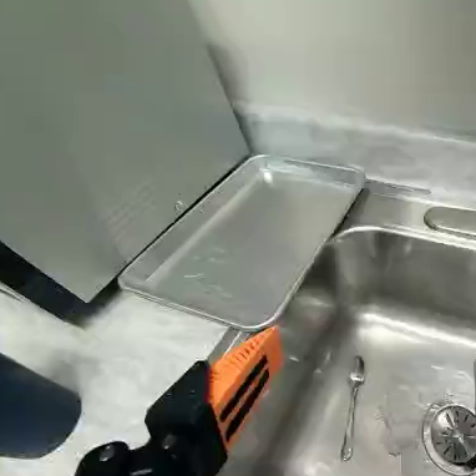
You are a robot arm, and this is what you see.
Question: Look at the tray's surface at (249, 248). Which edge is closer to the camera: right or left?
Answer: right

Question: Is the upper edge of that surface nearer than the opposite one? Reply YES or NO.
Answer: NO

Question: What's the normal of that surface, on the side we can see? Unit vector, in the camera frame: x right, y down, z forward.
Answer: [-0.37, -0.69, -0.62]

